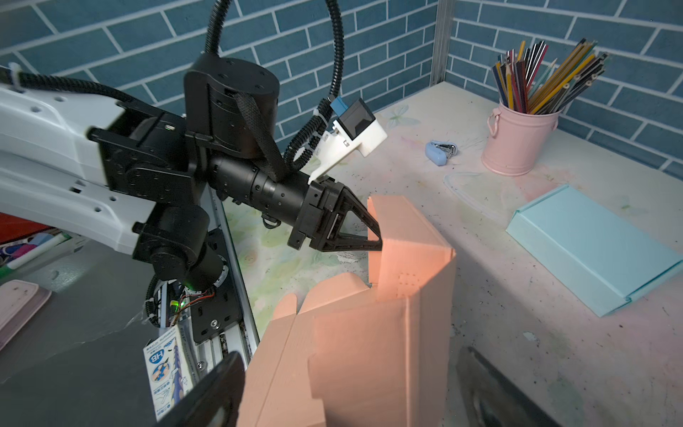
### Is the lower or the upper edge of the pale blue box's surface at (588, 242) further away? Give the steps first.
Normal (right, down, forward): [-0.16, -0.66, -0.74]
Result: the upper edge

